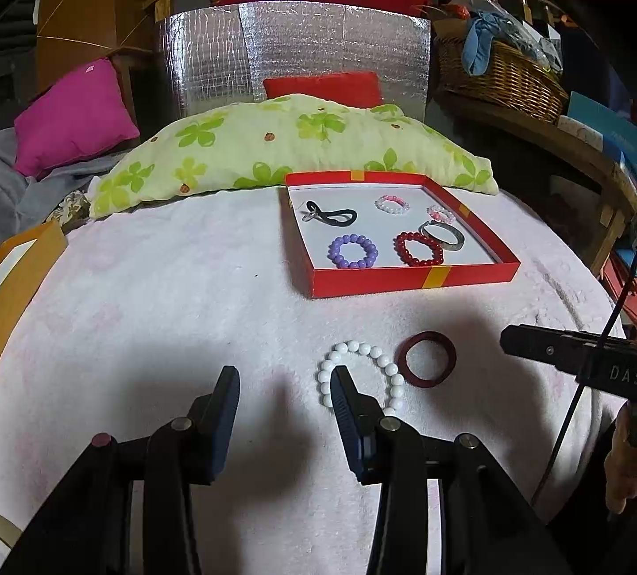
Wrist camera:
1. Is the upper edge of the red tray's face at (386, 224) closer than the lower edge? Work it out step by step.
Normal (right, down, forward): x=0.04, y=-0.73, z=-0.68
Result: No
